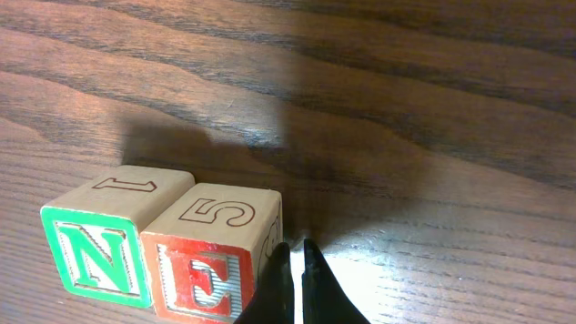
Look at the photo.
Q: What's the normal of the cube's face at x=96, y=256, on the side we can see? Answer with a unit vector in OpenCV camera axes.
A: [-0.18, 0.30, -0.94]
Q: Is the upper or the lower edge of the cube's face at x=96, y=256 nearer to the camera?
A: The upper edge
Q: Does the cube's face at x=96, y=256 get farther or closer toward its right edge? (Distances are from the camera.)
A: Closer
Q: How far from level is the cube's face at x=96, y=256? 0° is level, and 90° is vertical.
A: 3 degrees
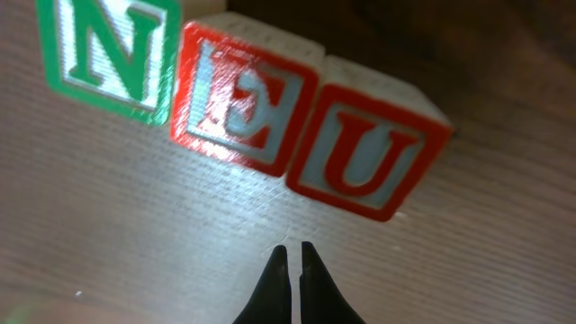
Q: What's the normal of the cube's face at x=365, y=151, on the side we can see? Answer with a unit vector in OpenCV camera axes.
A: [-0.10, 0.47, -0.88]
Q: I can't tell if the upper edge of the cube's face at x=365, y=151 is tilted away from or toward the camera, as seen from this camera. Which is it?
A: Toward the camera
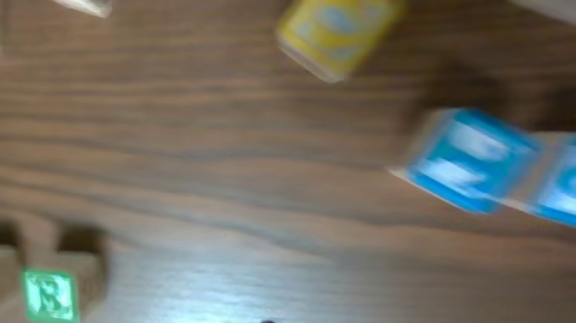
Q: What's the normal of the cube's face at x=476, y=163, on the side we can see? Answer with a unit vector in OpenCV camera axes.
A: [-0.03, 0.07, -1.00]
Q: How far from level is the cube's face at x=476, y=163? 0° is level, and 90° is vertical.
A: 2 degrees
